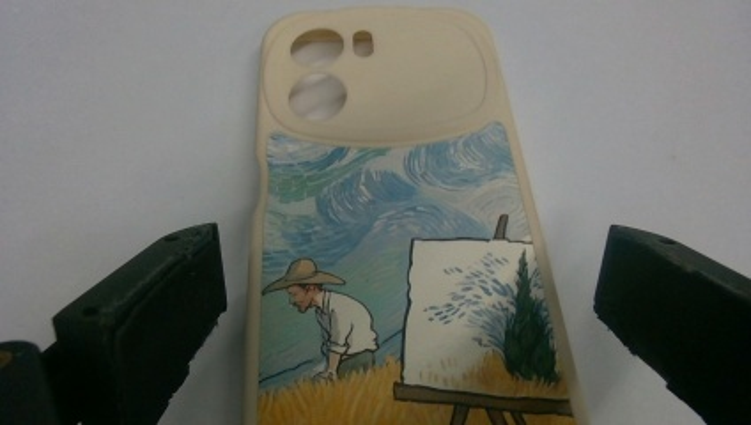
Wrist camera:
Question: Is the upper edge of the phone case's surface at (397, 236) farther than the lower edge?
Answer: Yes.

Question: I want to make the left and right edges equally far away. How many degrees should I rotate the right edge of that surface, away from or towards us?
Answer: Turn it towards us by 4°.

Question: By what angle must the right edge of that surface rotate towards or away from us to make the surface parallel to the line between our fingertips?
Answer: Turn it towards us by 1°.

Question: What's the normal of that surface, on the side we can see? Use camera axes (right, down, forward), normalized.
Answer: (0.01, -0.39, -0.92)

